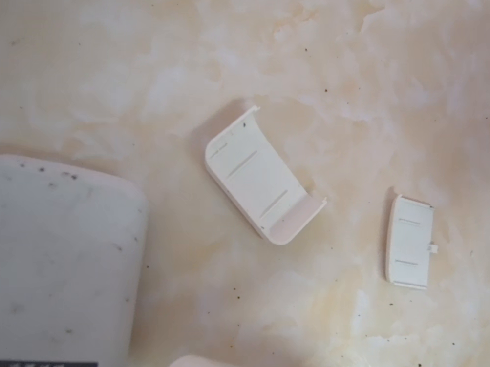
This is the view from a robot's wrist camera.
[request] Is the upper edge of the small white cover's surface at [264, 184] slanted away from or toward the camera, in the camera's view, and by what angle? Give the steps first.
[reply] Normal (right, down, forward): [0.25, -0.22, -0.94]
Result: 13° away
